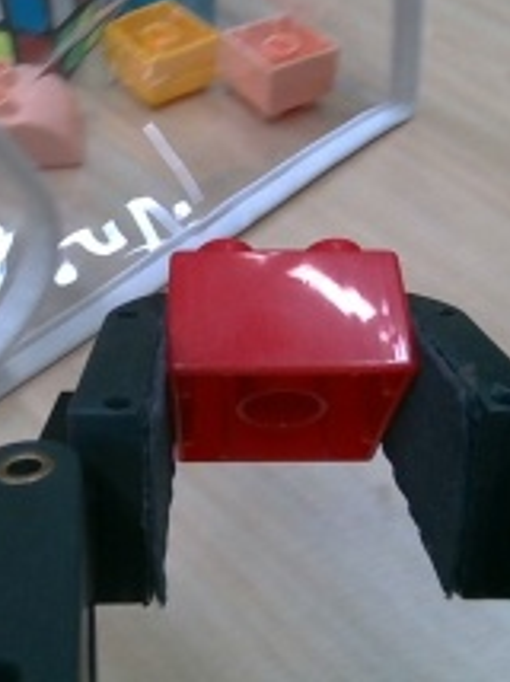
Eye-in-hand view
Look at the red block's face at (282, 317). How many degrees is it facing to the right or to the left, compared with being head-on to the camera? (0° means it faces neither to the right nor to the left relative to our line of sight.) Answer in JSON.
{"direction": "right", "degrees": 4}
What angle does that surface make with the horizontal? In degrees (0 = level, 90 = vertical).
9°
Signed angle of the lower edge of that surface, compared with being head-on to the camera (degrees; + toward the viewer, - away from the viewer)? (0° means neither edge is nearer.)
30
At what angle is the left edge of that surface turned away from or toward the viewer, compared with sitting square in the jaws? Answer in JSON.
{"direction": "away", "degrees": 1}
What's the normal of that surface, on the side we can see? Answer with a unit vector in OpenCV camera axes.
x=0.03, y=-0.47, z=-0.88
